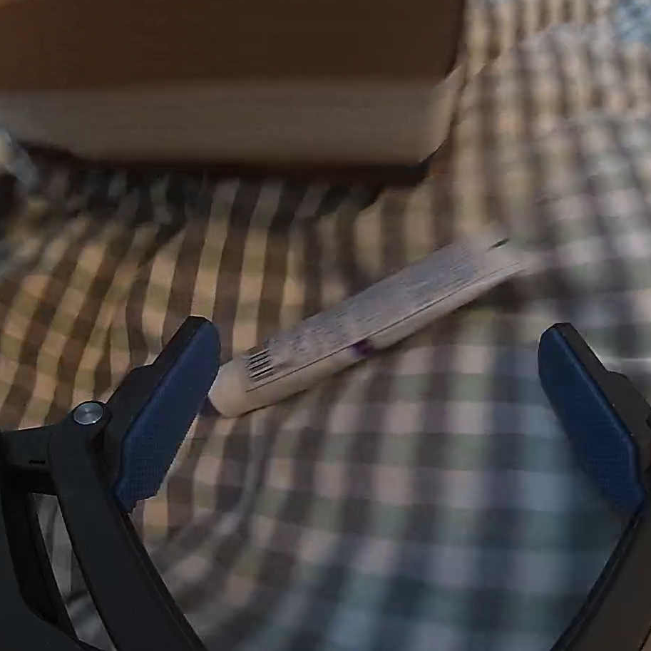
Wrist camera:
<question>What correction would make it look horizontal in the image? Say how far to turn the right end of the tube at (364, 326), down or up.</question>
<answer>Turn it down by 27 degrees</answer>
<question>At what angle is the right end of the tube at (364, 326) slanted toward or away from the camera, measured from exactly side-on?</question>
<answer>Toward by 16 degrees</answer>
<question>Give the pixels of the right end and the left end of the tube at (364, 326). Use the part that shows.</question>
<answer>(517, 241) and (206, 401)</answer>
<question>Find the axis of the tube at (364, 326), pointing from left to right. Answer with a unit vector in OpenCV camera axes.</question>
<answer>x=0.84, y=-0.44, z=-0.31</answer>
